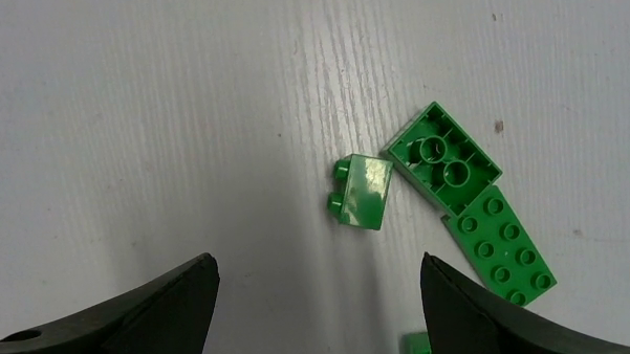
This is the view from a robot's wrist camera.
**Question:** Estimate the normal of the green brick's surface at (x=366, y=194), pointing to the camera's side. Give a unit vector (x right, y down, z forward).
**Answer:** x=-0.06, y=0.01, z=-1.00

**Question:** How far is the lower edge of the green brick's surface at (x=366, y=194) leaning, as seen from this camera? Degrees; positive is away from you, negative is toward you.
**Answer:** 3

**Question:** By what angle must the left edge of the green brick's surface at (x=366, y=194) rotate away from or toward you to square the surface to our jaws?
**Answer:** 0 deg

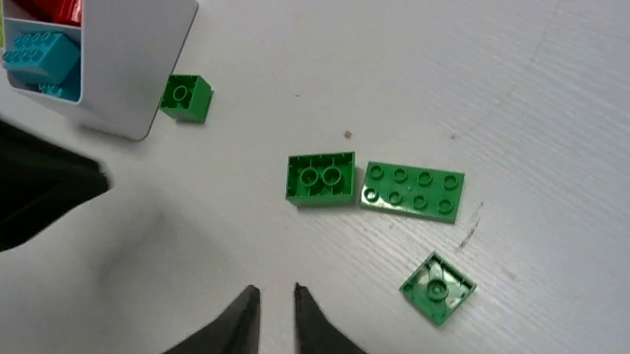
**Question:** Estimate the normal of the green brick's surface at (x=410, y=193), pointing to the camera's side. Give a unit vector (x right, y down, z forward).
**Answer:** x=-0.30, y=-0.29, z=-0.91

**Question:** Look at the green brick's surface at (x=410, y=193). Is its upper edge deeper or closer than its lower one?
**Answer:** deeper

